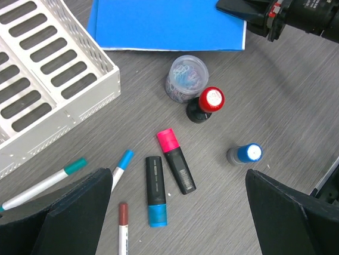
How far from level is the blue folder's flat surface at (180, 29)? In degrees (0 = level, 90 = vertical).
23 degrees
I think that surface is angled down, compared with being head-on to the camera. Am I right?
nope
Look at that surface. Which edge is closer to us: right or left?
the right edge
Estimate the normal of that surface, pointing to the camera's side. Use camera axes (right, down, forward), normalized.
x=-0.20, y=-0.16, z=-0.97
